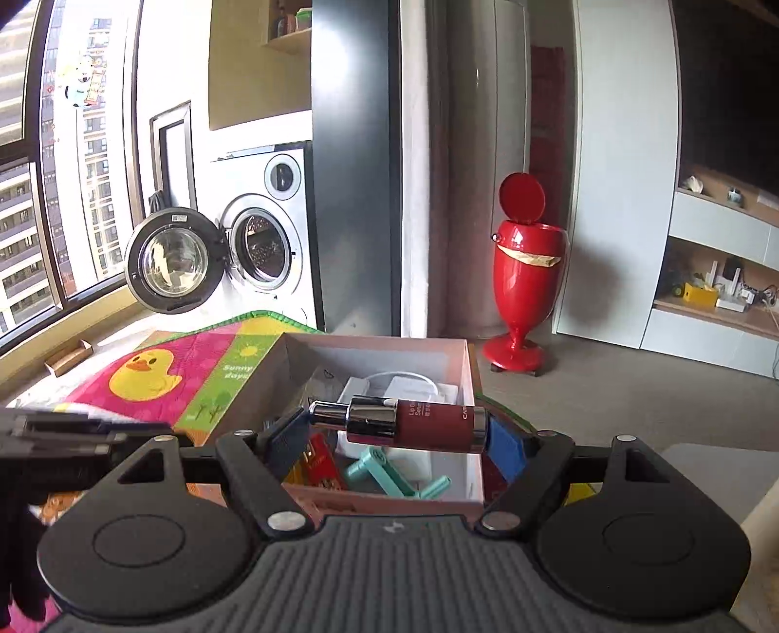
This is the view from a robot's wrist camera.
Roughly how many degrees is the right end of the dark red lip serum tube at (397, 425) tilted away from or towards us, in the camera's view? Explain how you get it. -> Ends: right (486, 434); left (308, 412)
Axis, left to right (right, down, forward): (0.98, 0.09, -0.16)
Result: 6 degrees towards
